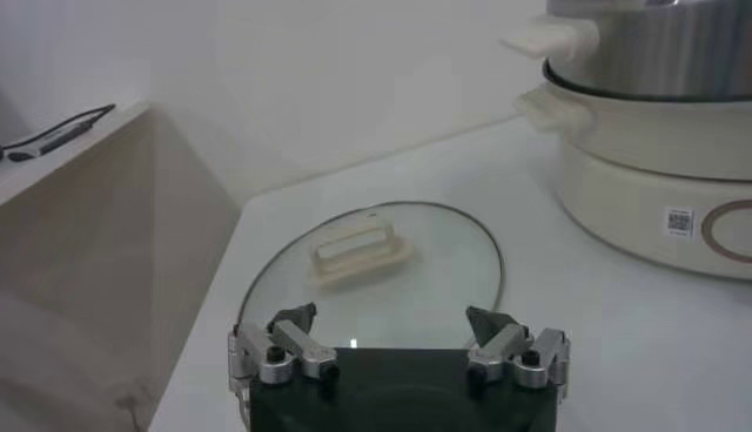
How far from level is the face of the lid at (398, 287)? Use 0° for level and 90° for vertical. 1 deg
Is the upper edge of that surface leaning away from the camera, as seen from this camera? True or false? true
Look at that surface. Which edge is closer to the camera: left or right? right
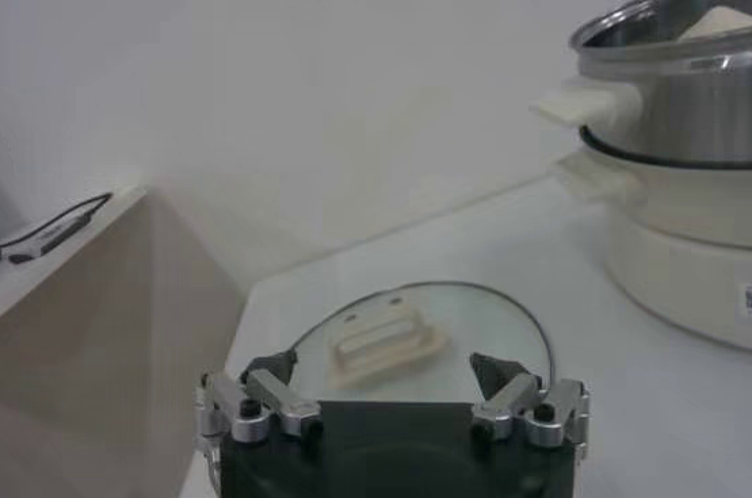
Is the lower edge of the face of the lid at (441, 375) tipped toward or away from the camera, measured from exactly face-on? toward
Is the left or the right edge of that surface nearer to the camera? right
